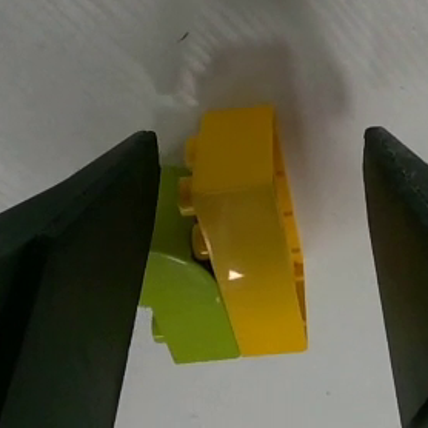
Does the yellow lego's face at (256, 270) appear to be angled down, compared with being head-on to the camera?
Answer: Yes.
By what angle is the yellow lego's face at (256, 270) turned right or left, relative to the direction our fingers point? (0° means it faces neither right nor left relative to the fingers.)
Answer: Right by 4°.
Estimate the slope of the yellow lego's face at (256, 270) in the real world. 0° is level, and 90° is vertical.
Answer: 3°.
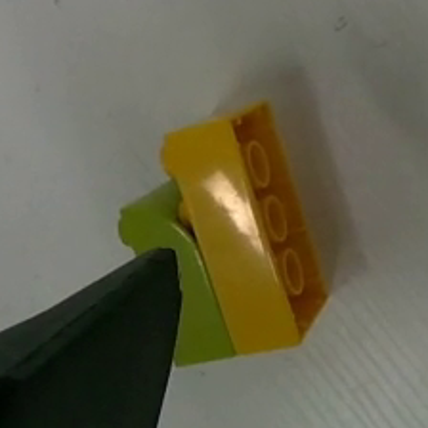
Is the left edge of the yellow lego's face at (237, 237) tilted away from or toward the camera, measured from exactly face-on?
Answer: Away.
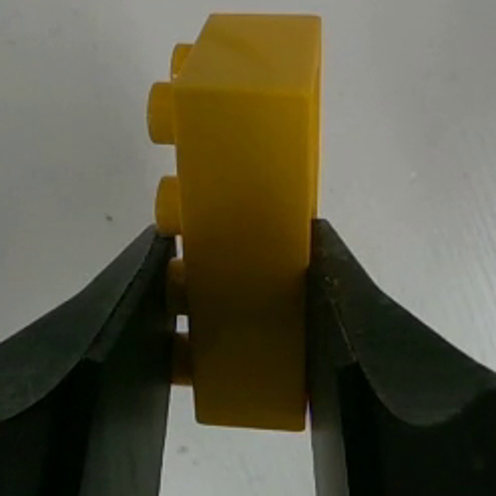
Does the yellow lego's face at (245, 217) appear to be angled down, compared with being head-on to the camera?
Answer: Yes.
